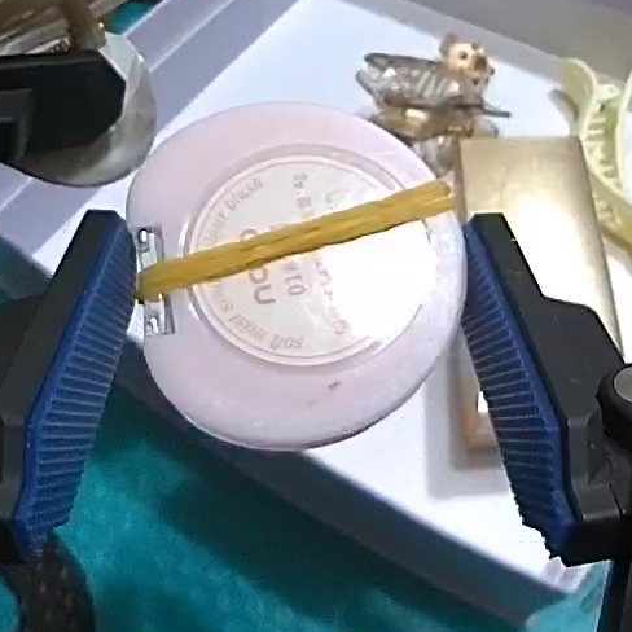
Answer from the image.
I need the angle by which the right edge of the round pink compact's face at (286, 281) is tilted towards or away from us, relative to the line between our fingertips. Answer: Towards by 5°
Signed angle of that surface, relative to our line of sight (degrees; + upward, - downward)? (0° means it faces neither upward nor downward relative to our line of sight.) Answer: 20
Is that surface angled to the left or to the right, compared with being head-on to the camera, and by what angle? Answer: Left by 5°
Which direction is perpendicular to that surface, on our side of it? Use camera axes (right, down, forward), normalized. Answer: [-0.05, -0.29, -0.95]
